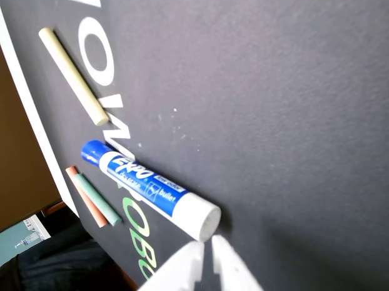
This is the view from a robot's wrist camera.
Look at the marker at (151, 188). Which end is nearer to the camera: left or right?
The right end.
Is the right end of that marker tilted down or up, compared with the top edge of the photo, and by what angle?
Down by 33 deg.
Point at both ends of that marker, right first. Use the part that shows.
(215, 229) and (84, 145)
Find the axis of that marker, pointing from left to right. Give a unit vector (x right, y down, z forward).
(0.75, 0.30, -0.58)
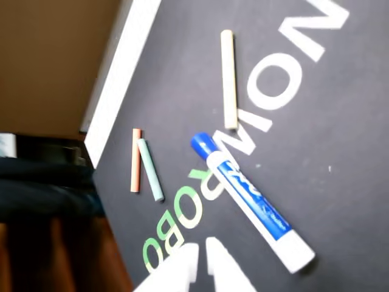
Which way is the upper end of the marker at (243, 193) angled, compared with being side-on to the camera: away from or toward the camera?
Away from the camera.
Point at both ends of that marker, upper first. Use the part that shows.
(195, 135) and (304, 265)
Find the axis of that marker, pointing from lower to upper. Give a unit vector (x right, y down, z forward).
(-0.53, -0.66, 0.54)
